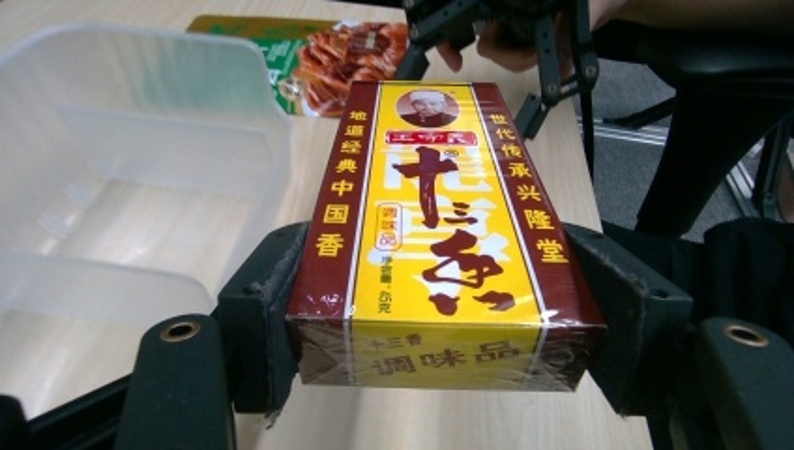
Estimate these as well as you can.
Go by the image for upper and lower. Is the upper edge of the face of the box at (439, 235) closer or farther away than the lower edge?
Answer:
Farther away.
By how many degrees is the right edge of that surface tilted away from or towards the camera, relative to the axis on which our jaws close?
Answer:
1° away.
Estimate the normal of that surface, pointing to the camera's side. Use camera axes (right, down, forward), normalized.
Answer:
(0.01, -0.75, -0.66)
